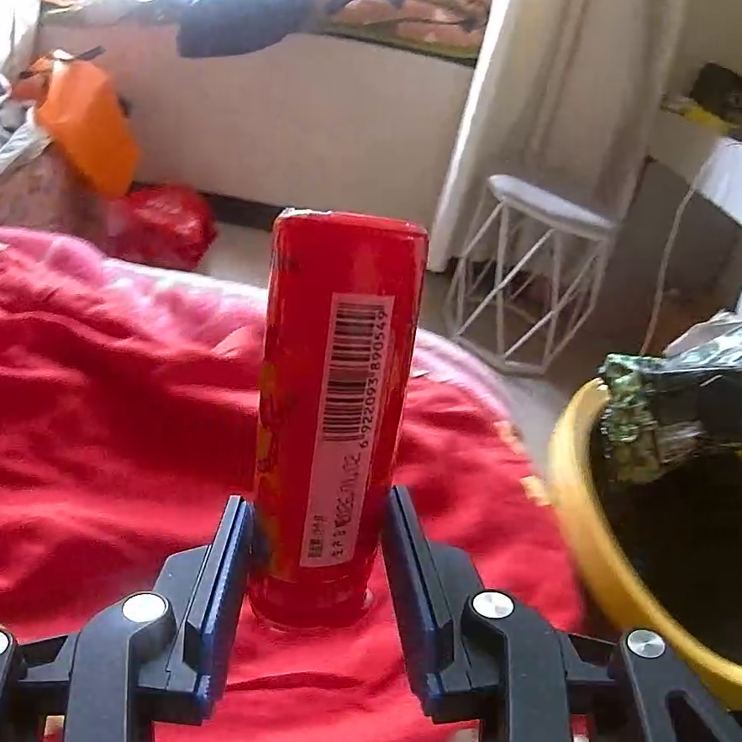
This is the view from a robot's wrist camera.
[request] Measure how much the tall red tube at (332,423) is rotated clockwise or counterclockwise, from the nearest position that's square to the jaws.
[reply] 6° CW.
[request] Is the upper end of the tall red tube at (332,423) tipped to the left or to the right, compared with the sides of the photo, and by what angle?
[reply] 8° right.
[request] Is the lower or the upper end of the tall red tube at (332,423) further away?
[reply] Lower.
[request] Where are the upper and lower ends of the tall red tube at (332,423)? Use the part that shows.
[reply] (359,214) and (301,630)
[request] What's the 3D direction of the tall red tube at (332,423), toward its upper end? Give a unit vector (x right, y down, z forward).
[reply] (0.15, -0.96, -0.25)
